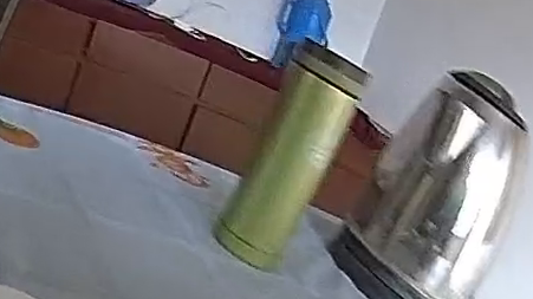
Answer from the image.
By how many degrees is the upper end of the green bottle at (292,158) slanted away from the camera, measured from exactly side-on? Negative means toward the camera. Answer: -8
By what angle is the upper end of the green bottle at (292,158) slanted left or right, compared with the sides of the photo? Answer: 25 degrees right
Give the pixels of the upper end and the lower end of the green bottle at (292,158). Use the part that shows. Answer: (337,54) and (242,261)
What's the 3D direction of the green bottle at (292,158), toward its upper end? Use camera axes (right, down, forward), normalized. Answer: x=0.45, y=-0.88, z=-0.15
